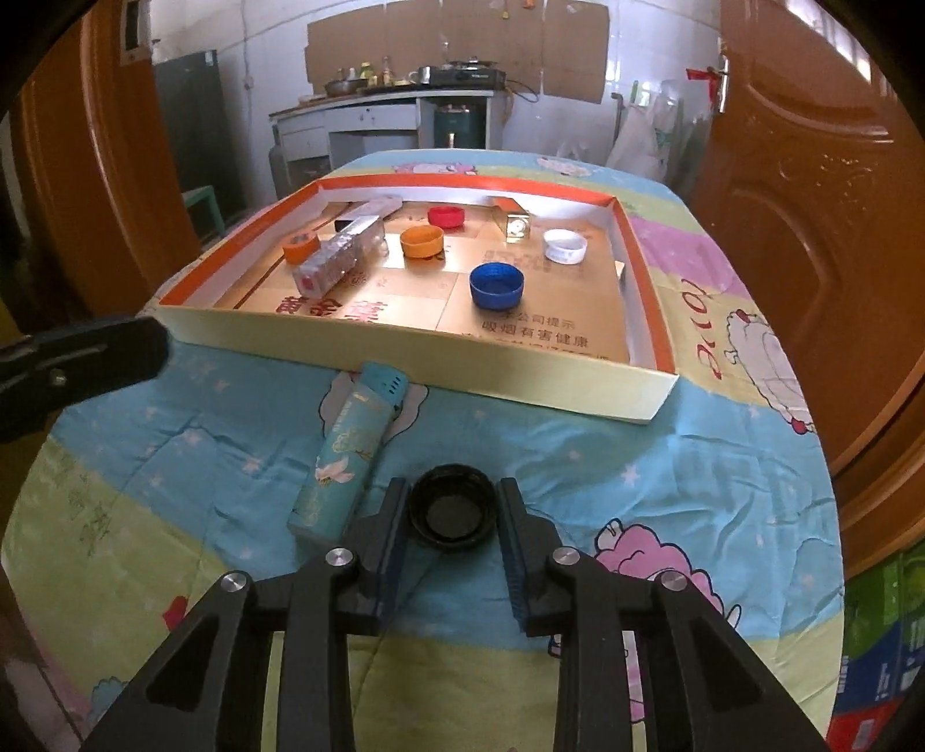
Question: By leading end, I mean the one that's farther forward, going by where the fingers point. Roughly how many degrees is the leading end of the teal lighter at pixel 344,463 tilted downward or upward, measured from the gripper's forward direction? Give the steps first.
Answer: Ends: upper 390,366; lower 302,561
Axis, lower to upper (right, down, forward): x=0.24, y=-0.73, z=0.65
Fingers: x=-0.02, y=-0.20, z=0.98
Result: up by 37°

